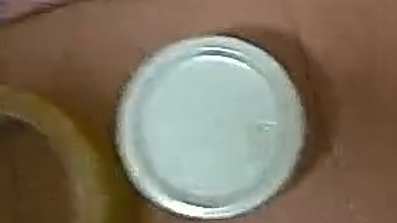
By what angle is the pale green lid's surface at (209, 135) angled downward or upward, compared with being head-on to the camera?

upward by 2 degrees

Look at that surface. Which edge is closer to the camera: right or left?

the right edge

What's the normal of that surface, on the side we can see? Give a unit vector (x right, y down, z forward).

[-0.22, -0.07, -0.97]

